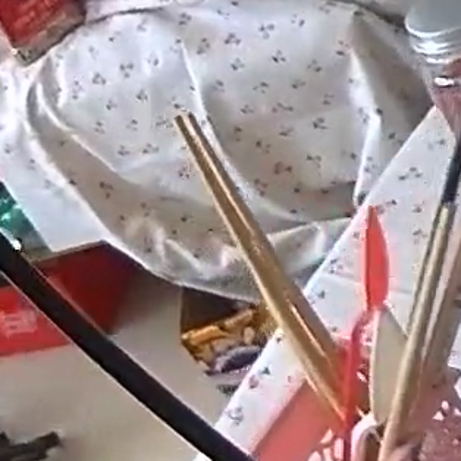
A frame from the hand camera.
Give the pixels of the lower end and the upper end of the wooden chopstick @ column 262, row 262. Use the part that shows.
column 351, row 408 and column 182, row 111
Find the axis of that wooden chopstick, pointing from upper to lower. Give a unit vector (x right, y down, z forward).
x=0.49, y=0.86, z=-0.16
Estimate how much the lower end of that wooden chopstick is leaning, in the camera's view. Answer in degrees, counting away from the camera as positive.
-7
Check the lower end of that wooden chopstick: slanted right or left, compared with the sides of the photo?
right
